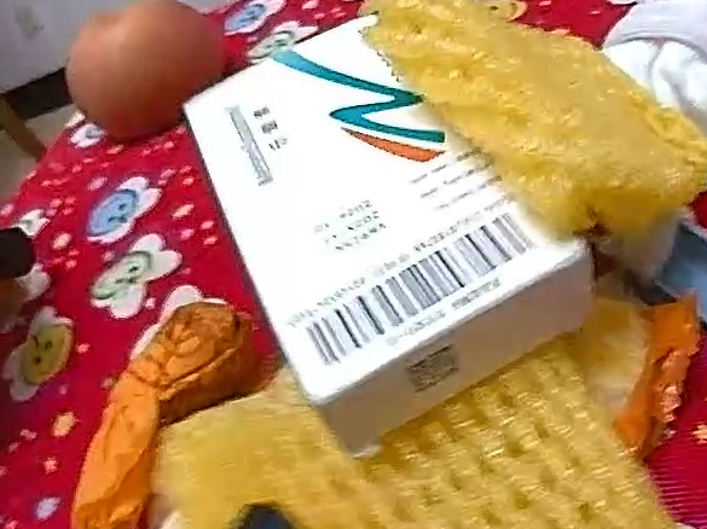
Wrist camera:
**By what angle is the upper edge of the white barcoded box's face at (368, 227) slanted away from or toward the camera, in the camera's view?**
Away from the camera by 46°

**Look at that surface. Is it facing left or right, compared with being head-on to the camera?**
Left

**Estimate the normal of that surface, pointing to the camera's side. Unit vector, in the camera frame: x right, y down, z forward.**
[-0.16, -0.67, -0.72]

